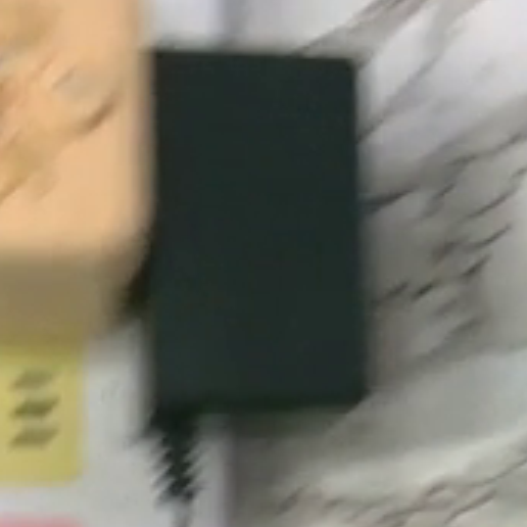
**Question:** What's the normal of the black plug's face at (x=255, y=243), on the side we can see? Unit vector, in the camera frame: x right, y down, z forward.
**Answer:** (0.14, -0.33, -0.93)

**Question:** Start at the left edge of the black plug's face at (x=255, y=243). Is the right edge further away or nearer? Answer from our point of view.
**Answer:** Further away

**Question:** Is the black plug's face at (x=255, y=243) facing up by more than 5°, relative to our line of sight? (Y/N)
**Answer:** Y

